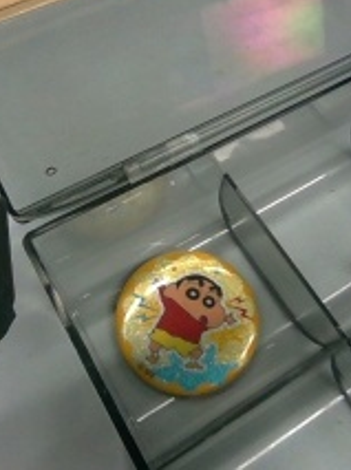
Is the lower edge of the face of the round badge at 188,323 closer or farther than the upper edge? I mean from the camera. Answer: closer
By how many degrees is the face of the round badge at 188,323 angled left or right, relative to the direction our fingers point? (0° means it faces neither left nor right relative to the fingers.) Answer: left by 2 degrees
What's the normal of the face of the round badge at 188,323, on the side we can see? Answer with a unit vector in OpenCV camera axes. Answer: [-0.02, -0.35, -0.94]
